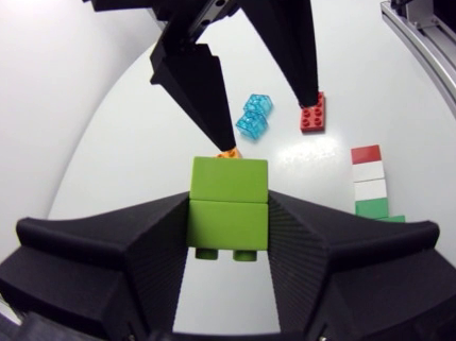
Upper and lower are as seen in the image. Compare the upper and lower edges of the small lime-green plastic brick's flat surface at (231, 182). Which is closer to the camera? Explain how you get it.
Normal (right, down, forward): x=-0.02, y=-0.22, z=-0.98
Result: lower
